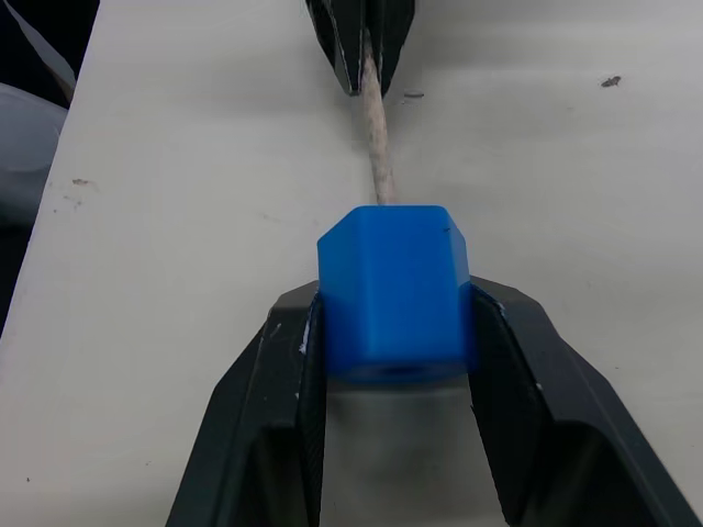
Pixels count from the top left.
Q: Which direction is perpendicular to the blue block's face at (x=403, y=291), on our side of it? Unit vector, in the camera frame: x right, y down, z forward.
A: (0.17, -0.31, -0.93)
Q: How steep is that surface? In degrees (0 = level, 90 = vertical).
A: 12 deg
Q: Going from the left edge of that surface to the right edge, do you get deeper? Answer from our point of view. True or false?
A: True
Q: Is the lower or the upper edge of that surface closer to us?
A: The lower edge
